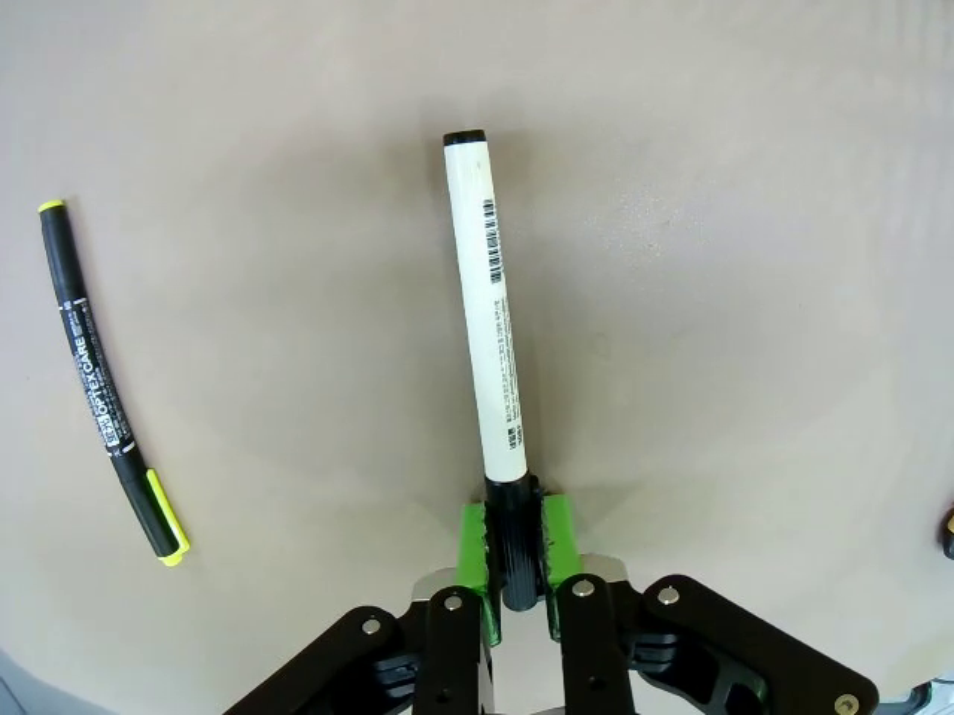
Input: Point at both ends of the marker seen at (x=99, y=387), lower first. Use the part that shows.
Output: (x=178, y=562) and (x=48, y=202)
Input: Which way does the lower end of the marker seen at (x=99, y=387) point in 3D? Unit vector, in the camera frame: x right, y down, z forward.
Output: [0.20, 0.93, 0.30]
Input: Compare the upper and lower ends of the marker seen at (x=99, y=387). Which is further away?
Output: The lower end
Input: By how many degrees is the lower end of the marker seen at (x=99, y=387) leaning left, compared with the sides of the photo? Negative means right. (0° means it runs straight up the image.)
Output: -20
